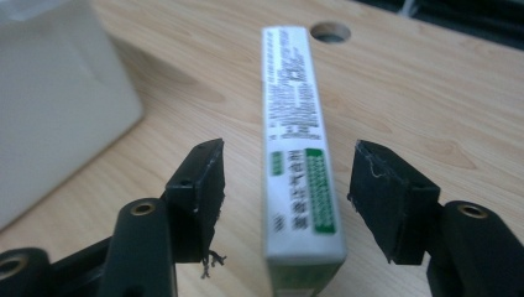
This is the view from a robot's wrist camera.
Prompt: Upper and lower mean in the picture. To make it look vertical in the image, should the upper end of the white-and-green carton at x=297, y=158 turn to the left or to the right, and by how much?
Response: Turn it right by 5°.

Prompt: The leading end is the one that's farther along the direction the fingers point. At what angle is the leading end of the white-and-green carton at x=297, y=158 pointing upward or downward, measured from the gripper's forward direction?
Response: Up by 38°.

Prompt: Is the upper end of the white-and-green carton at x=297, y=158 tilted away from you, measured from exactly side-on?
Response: Yep.

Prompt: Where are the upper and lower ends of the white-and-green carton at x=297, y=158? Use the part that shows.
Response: x=285, y=25 and x=309, y=296

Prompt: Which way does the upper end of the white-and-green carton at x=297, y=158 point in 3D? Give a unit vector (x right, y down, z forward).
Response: (0.00, -0.82, 0.57)

